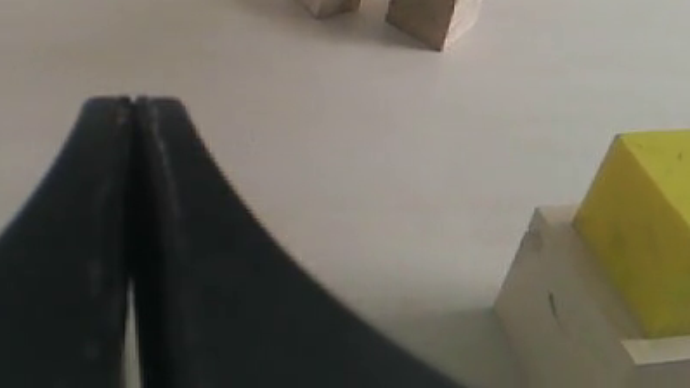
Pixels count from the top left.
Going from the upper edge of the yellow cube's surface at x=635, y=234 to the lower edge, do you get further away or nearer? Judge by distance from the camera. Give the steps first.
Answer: Normal (right, down, forward): (-0.94, 0.09, -0.32)
Result: further away
